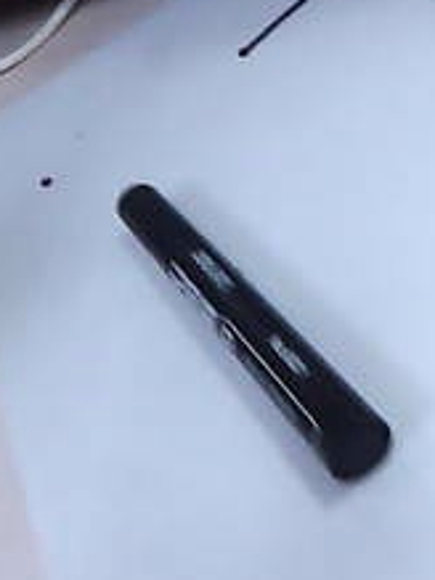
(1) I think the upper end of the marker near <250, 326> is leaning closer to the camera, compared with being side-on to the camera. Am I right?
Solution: no
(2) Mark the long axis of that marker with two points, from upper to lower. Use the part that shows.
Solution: <128, 189> and <374, 465>
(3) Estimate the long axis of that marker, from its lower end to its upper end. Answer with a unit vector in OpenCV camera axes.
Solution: (-0.43, -0.48, 0.76)
